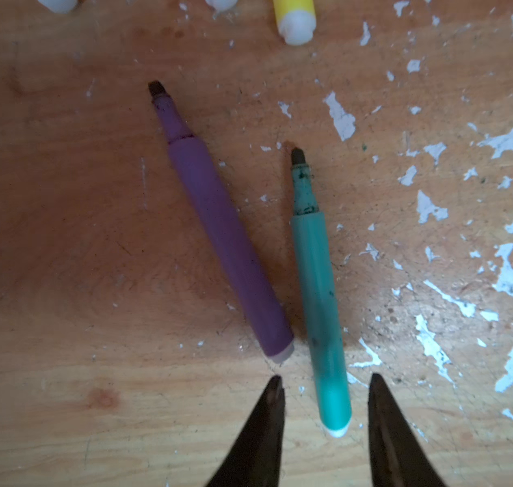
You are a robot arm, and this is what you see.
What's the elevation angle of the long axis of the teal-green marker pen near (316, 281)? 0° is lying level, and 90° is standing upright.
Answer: 2 degrees
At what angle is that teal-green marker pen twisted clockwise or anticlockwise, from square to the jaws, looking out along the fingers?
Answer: Anticlockwise by 10 degrees
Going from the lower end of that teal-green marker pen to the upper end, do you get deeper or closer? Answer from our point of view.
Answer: Closer
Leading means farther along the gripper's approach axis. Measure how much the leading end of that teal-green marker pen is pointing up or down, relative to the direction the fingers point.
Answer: Up by 69 degrees
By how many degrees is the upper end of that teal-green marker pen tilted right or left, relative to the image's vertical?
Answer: Left by 9 degrees
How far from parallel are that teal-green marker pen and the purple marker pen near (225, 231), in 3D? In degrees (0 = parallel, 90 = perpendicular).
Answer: 16 degrees
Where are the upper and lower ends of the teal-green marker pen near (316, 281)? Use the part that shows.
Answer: (296, 148) and (340, 437)
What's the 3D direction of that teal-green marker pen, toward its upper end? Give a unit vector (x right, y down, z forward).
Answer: x=-0.18, y=-0.98, z=-0.09
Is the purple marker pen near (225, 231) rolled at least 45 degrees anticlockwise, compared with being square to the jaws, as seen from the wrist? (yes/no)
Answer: No
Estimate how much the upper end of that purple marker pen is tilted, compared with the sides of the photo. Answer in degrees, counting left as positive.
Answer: 25
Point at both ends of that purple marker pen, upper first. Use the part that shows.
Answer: (153, 81) and (286, 358)
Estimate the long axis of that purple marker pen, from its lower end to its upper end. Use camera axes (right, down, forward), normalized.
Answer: x=-0.44, y=-0.90, z=-0.06
